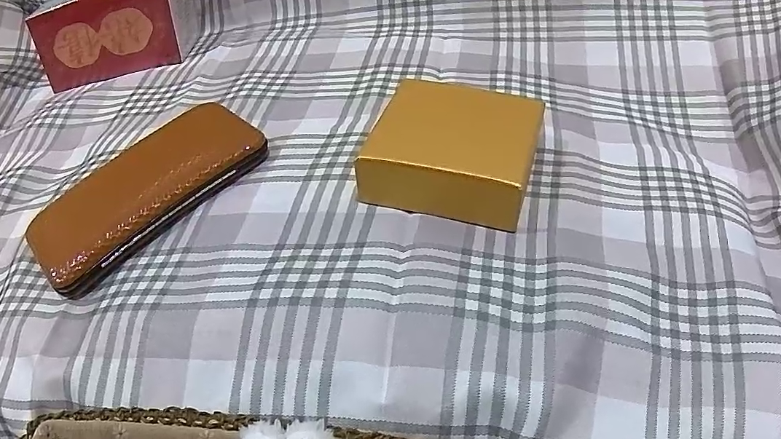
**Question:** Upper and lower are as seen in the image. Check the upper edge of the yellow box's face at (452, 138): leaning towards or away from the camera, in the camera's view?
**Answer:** away

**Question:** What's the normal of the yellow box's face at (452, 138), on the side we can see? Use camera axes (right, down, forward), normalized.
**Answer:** [-0.04, -0.67, -0.74]

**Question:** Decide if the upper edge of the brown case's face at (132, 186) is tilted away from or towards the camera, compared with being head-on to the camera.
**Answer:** away

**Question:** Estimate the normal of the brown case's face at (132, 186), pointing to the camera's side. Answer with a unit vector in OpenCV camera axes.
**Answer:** [0.02, -0.67, -0.74]

